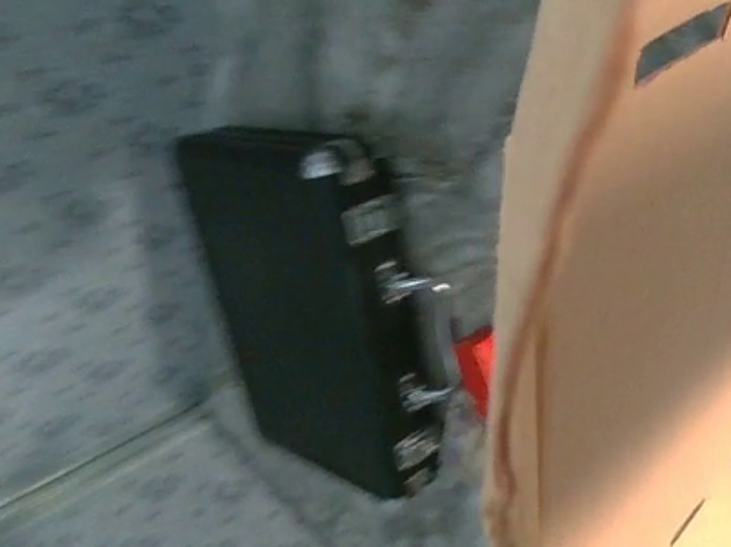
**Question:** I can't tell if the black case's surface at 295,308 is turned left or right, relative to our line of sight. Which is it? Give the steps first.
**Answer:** Normal (right, down, forward): (-0.74, 0.36, -0.57)
Result: Left

